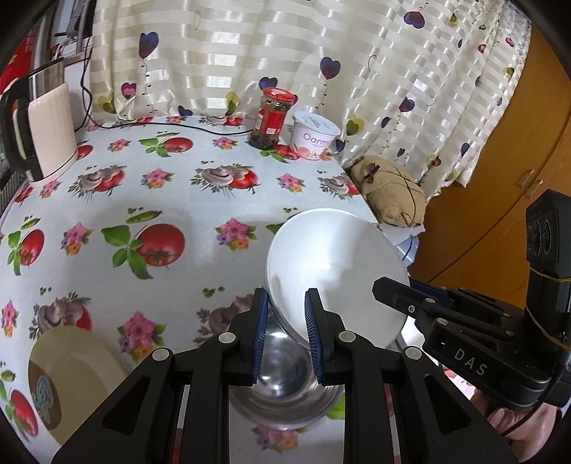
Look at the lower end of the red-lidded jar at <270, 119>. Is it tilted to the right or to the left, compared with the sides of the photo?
Left.
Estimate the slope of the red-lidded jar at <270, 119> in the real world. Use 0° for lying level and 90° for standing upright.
90 degrees.
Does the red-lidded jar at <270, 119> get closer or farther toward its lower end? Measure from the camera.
Farther.
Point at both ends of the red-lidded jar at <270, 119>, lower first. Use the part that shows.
<261, 149> and <280, 88>
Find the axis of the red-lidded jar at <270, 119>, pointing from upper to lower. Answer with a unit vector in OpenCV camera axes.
[-0.31, 0.61, 0.73]
